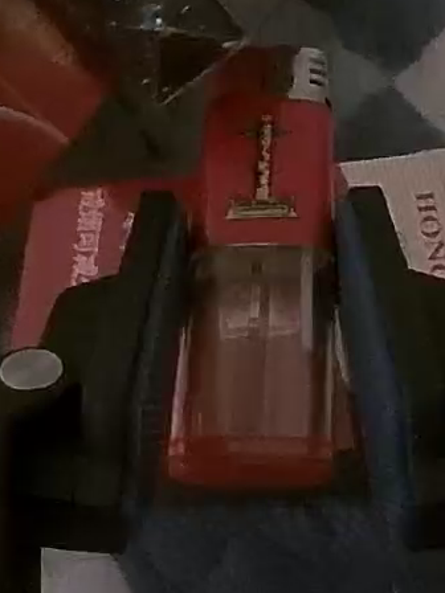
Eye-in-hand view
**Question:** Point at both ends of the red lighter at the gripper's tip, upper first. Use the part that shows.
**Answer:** [273, 47] and [249, 490]

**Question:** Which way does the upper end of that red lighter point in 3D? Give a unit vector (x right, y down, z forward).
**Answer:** x=0.07, y=-0.94, z=0.34

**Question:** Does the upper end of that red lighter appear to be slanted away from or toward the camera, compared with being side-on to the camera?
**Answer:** away from the camera

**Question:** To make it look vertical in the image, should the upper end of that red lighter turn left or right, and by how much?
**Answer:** turn it 3° left

